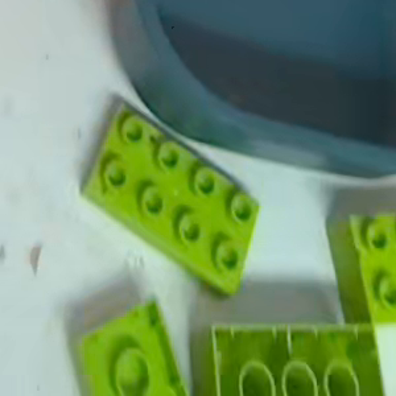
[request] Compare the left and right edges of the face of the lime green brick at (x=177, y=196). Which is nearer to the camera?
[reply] Left.
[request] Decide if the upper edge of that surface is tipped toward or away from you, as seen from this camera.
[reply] Away.
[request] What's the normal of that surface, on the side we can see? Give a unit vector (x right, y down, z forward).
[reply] x=0.40, y=-0.16, z=-0.90
